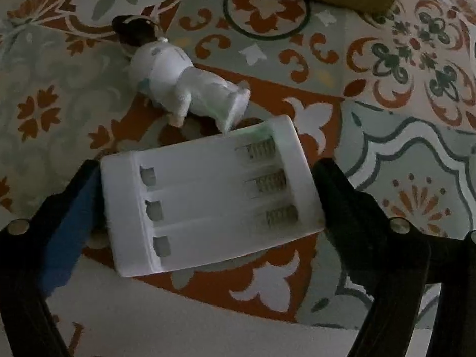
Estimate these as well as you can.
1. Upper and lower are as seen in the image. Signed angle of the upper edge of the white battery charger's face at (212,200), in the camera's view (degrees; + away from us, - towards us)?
8
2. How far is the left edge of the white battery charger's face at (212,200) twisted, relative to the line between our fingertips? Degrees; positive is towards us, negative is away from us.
-3
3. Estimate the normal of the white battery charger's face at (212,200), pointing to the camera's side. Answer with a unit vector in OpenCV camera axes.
x=0.04, y=-0.21, z=-0.98
